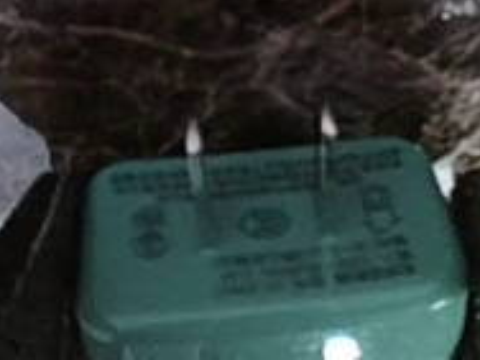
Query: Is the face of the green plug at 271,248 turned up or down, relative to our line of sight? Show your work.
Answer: Normal (right, down, forward): (-0.06, -0.57, -0.82)
Result: up
